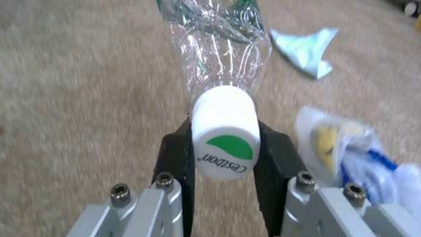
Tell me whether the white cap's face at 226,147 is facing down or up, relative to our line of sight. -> Down.
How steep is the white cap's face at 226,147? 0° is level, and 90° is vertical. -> 90°.
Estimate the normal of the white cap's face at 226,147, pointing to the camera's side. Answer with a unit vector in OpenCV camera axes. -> x=0.03, y=0.62, z=-0.78
